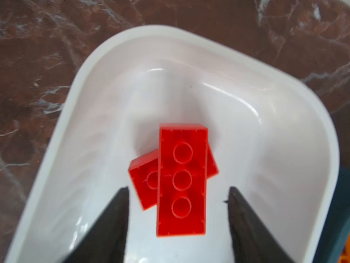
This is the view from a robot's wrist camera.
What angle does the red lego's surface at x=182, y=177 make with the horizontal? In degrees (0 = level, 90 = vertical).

4 deg

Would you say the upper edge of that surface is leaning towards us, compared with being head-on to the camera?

Yes

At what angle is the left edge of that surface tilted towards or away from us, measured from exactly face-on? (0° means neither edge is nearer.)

Towards by 3 deg

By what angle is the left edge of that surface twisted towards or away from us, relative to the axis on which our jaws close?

Towards by 1 deg

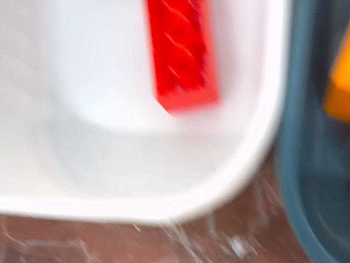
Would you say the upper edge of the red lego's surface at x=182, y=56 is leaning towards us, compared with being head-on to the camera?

No

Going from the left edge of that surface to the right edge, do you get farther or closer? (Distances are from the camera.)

Closer

